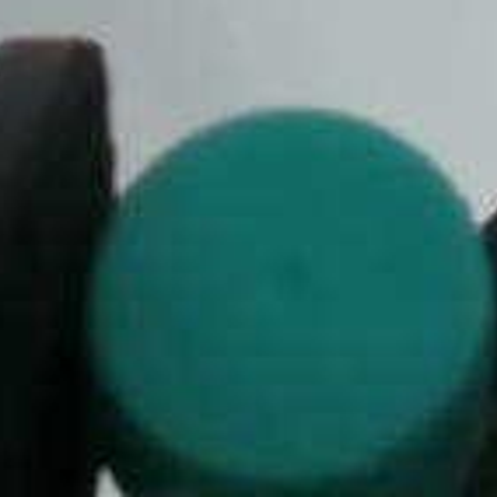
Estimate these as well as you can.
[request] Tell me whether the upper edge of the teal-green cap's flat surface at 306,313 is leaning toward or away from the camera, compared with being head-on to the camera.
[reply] away
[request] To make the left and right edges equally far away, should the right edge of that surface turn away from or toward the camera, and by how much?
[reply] turn it away from the camera by 1 deg
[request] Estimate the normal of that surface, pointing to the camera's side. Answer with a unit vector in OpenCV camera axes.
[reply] (-0.03, -0.49, -0.87)
